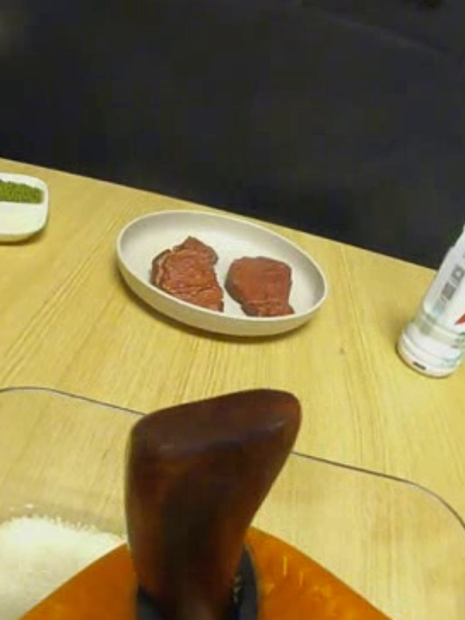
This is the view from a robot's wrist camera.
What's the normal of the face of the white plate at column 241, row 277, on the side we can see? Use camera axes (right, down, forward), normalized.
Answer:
x=0.23, y=-0.81, z=-0.54
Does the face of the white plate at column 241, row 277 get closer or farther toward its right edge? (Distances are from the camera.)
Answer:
farther
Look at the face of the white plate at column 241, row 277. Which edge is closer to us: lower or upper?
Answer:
lower
